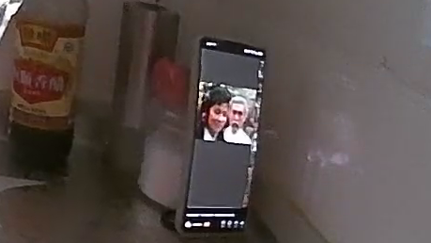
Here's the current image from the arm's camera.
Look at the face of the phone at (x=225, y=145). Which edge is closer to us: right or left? left
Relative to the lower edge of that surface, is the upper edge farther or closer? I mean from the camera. closer
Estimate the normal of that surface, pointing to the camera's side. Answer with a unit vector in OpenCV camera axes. [0.57, 0.19, -0.80]
